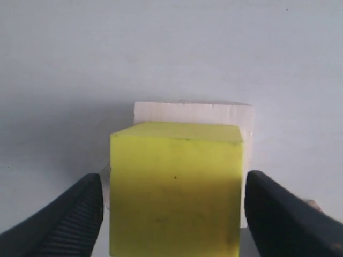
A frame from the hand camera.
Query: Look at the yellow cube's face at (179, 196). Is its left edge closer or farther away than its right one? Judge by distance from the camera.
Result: Farther away
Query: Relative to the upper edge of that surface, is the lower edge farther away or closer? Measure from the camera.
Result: Farther away
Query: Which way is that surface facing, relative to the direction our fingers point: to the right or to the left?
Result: Left
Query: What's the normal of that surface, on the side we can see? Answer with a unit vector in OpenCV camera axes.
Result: x=-0.21, y=0.11, z=-0.97
